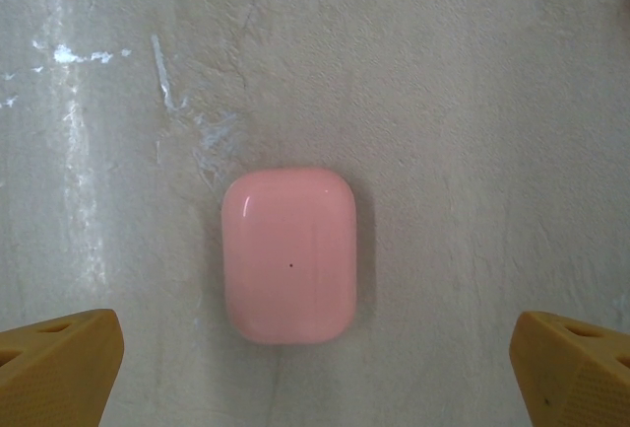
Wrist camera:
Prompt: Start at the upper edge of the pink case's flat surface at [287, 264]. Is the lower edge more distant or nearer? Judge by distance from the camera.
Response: more distant

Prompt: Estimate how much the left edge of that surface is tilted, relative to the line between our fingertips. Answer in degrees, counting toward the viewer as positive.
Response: 2

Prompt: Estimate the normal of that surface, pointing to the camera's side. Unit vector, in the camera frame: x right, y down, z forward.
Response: (0.03, 0.12, -0.99)

